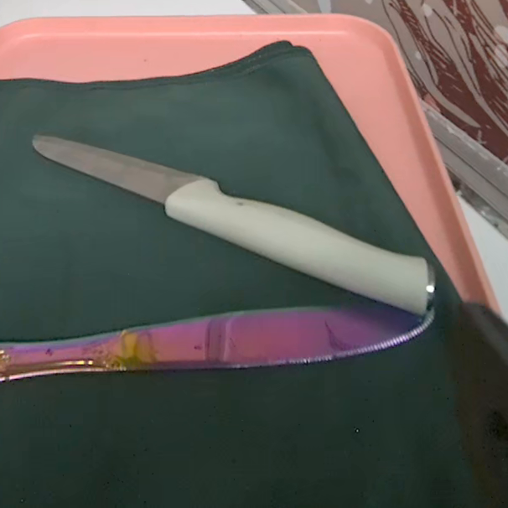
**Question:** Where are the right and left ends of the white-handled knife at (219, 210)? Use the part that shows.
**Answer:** (431, 297) and (34, 135)

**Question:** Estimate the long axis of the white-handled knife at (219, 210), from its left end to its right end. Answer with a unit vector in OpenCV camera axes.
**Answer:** [0.90, 0.32, -0.30]

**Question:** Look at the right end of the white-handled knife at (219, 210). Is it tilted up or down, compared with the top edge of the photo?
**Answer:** down

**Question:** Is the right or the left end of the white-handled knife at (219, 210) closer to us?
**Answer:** right

